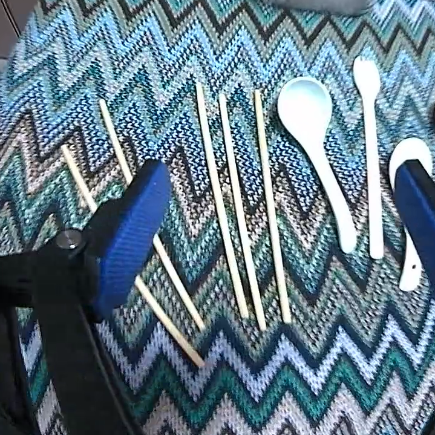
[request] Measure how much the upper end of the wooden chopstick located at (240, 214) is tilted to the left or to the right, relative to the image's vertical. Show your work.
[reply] Ends: upper (221, 93); lower (263, 331)
Result: 10 degrees to the left
